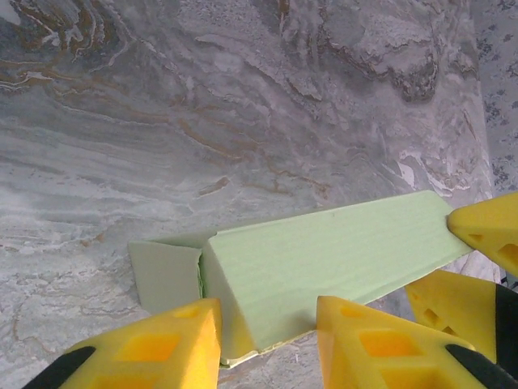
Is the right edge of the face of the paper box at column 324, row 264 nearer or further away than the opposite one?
further away
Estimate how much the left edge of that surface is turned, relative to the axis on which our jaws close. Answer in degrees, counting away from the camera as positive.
-21
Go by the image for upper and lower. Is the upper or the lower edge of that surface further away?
upper
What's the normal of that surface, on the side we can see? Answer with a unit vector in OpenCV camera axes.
x=0.34, y=-0.66, z=-0.67
